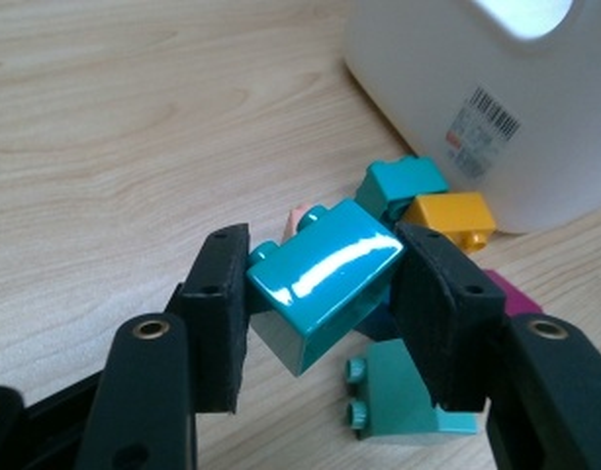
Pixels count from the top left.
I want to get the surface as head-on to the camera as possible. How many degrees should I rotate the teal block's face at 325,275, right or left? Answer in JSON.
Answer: {"turn": "left", "degrees": 7}
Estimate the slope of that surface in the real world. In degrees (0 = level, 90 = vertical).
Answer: 8 degrees
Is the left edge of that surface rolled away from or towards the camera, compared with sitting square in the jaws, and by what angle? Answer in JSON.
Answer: {"direction": "towards", "degrees": 1}
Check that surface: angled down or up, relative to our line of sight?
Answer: up
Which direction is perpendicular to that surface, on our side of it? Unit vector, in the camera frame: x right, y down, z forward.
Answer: (0.06, -0.49, -0.87)
